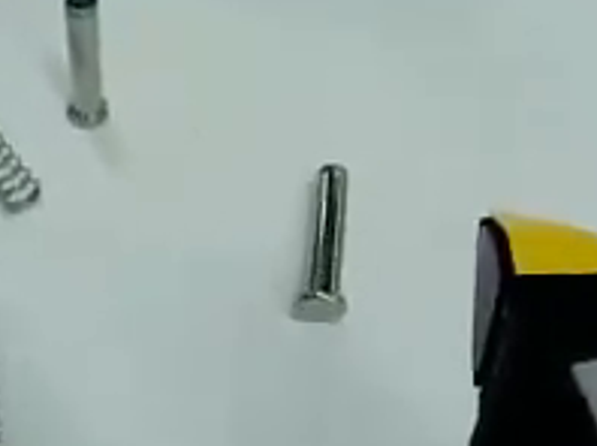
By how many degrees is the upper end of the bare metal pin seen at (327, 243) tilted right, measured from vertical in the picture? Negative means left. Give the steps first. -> Ends: upper (333, 164); lower (320, 321)
Result: 5
